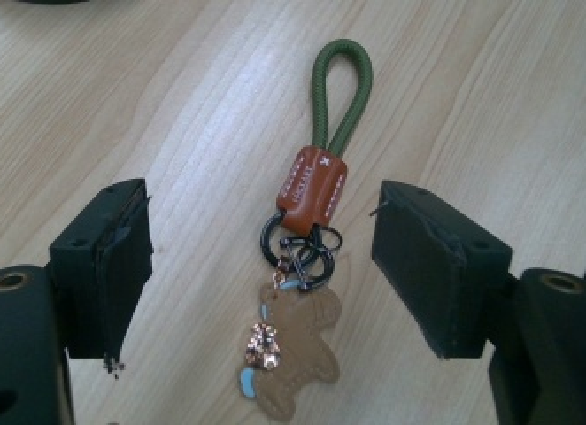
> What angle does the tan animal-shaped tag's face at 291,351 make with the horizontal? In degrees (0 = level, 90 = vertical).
1°
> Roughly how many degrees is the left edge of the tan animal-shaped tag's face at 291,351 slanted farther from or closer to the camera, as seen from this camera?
closer by 10°
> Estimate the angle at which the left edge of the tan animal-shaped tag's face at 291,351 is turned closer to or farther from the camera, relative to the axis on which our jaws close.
closer by 3°
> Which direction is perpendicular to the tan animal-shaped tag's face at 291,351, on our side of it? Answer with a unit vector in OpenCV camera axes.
(0.18, -0.24, -0.95)
